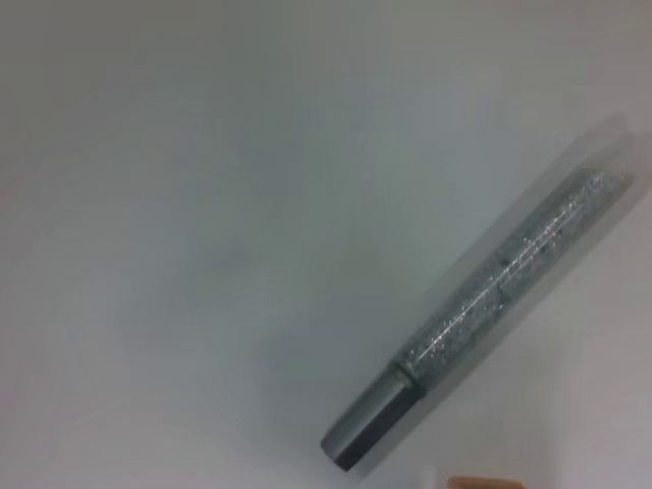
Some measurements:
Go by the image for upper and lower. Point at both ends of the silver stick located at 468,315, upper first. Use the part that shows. 612,165 and 331,458
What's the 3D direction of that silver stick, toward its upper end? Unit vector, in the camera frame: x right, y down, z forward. x=0.70, y=-0.71, z=0.06
